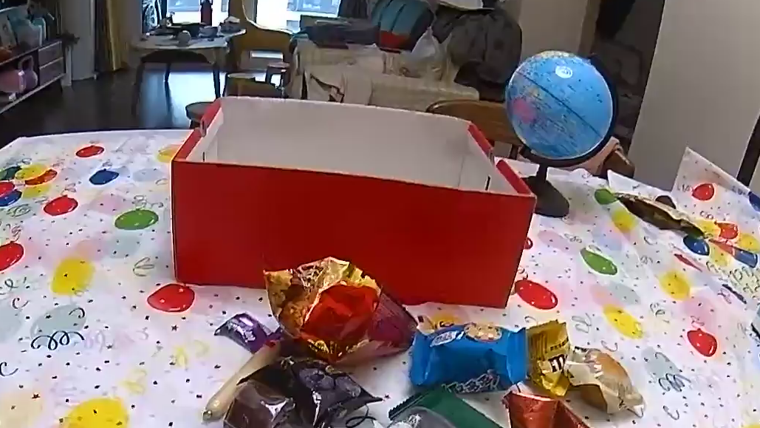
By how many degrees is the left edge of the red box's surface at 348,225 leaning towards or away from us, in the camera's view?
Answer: towards by 2 deg
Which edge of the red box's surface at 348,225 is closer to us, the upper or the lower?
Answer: upper
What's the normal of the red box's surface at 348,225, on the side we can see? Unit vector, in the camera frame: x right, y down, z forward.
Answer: (0.08, 0.47, -0.88)
